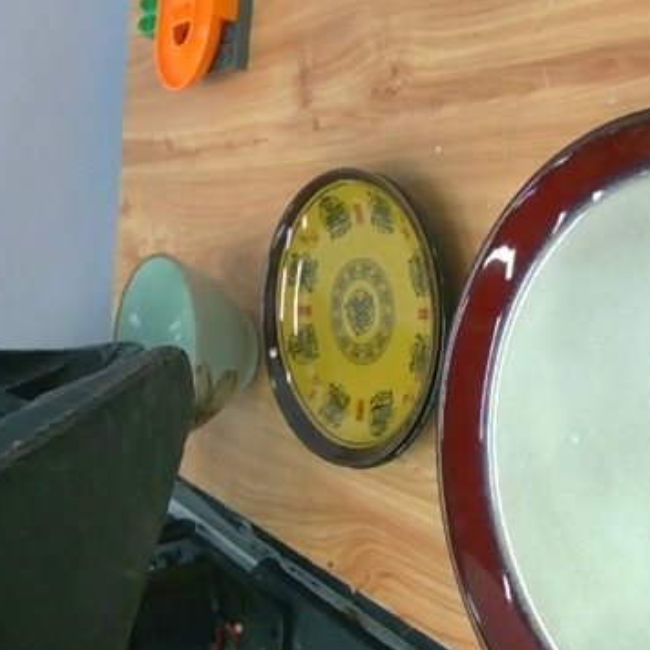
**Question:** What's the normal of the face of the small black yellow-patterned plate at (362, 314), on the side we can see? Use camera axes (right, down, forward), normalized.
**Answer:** [-0.82, 0.04, -0.57]

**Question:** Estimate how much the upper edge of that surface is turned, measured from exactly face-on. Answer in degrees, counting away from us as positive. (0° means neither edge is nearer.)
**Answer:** -3

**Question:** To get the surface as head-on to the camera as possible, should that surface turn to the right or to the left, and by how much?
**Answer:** Turn it 53° to the right

